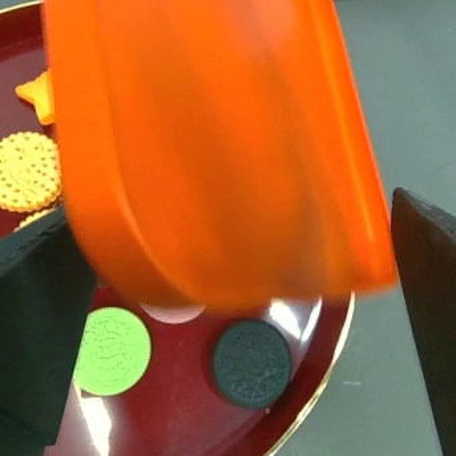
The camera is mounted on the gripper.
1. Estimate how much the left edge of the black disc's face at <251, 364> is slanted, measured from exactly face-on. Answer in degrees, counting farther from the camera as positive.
-11
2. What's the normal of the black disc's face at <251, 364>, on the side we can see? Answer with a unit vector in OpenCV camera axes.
x=0.15, y=-0.25, z=-0.96
